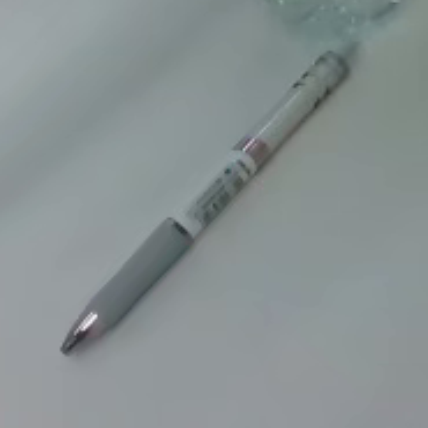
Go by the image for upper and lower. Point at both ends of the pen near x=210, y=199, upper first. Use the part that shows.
x=348, y=52 and x=64, y=353
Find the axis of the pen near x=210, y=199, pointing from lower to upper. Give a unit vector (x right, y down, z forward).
x=0.67, y=-0.73, z=0.14
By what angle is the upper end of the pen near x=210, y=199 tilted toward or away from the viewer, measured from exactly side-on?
8° away from the viewer
